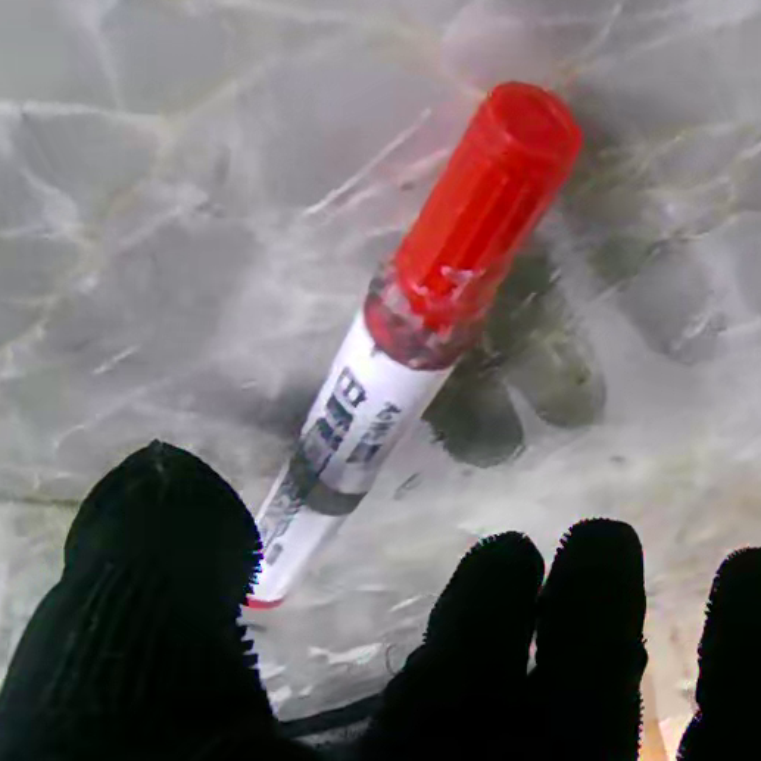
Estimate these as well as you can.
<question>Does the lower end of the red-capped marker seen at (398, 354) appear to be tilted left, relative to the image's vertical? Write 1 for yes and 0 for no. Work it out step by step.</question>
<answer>Ends: lower (248, 604); upper (554, 95)
Result: 1</answer>
